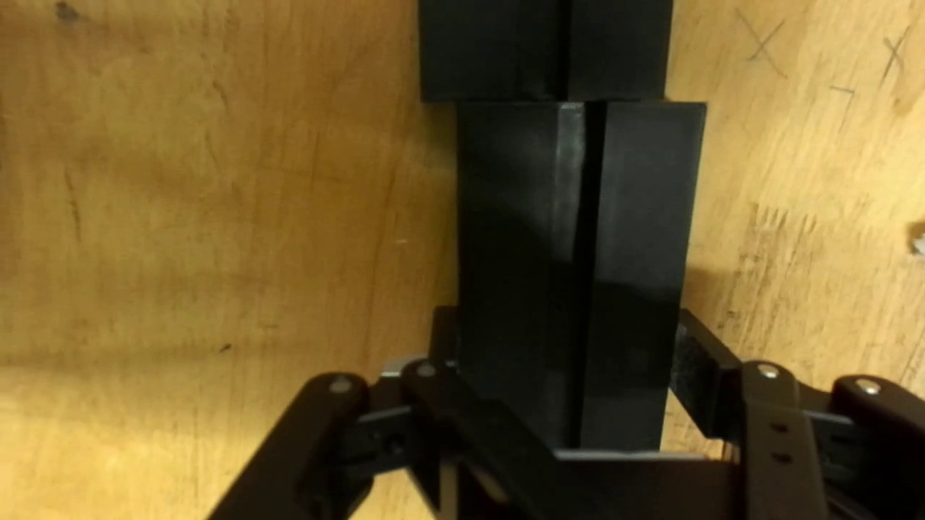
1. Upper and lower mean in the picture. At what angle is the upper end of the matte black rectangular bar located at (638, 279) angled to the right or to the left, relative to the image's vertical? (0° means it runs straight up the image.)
to the right by 6°
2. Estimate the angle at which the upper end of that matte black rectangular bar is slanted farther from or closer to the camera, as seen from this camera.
closer to the camera by 20°
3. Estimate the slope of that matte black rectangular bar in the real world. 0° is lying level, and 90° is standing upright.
1°
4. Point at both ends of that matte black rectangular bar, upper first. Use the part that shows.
(657, 102) and (618, 455)
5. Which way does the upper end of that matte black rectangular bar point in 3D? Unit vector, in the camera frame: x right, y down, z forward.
(0.01, -0.96, -0.29)
